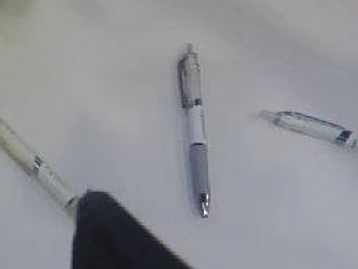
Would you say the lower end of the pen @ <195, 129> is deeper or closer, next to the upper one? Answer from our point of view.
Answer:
closer
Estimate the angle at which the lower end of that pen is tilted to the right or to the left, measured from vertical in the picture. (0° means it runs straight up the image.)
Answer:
6 degrees right
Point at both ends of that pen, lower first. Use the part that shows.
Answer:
<204, 217> and <186, 45>
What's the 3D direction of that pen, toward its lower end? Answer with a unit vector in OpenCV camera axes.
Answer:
[0.06, 0.89, -0.45]
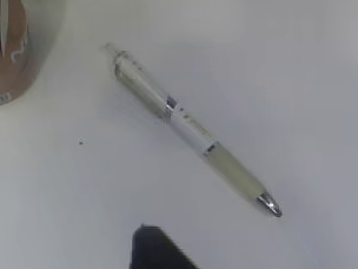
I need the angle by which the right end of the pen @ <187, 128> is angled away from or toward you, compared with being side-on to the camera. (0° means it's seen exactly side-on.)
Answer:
9 degrees toward
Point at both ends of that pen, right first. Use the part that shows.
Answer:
<280, 215> and <103, 48>
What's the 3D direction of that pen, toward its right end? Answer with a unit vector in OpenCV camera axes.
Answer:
[0.70, 0.69, -0.16]
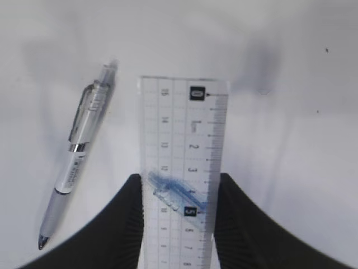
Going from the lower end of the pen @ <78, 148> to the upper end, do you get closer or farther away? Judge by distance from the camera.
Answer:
closer
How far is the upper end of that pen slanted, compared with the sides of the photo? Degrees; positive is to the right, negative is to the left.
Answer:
20
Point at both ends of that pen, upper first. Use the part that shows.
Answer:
<110, 60> and <40, 249>
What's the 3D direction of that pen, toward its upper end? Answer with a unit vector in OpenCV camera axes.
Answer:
[0.40, -0.88, -0.25]
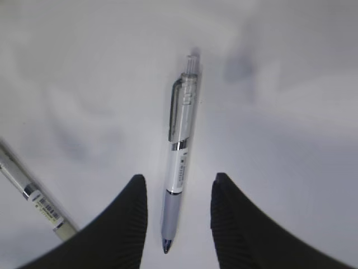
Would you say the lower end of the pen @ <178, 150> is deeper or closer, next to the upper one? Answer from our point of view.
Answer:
deeper
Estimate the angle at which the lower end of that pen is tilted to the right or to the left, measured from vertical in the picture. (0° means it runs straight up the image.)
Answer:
6 degrees left
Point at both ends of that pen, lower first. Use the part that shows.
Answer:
<167, 253> and <188, 55>
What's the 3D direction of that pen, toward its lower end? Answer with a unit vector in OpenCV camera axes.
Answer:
[-0.10, 0.95, 0.29]
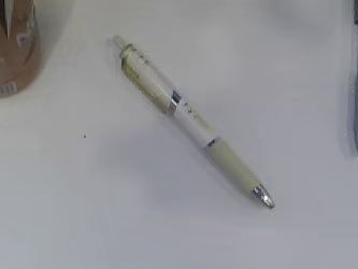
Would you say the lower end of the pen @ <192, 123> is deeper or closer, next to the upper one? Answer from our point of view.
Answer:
closer
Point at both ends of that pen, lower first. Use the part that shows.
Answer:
<274, 206> and <111, 40>
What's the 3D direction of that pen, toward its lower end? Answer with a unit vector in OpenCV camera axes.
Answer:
[0.69, 0.71, -0.15]
